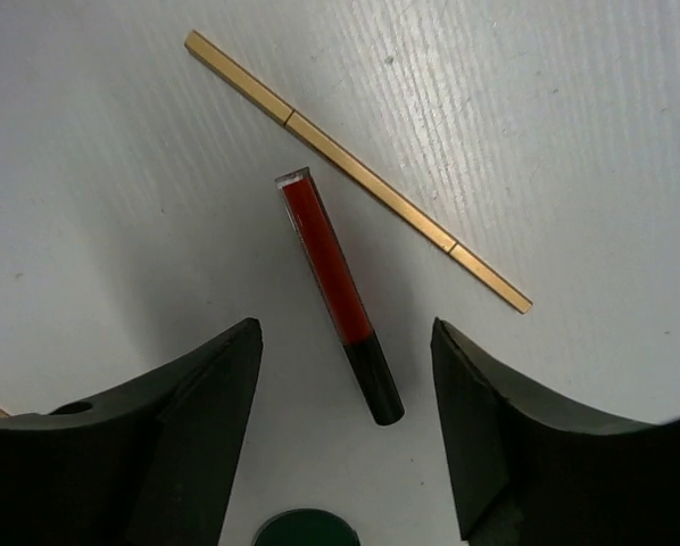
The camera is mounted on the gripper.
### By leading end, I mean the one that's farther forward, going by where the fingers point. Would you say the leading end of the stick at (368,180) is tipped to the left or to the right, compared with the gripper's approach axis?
Left

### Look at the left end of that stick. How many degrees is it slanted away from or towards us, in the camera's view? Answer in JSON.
{"direction": "towards", "degrees": 6}

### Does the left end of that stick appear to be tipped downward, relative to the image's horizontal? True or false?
False

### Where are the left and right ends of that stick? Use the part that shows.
(187,37) and (530,308)

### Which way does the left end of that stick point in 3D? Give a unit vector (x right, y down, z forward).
(-0.80, -0.58, -0.15)

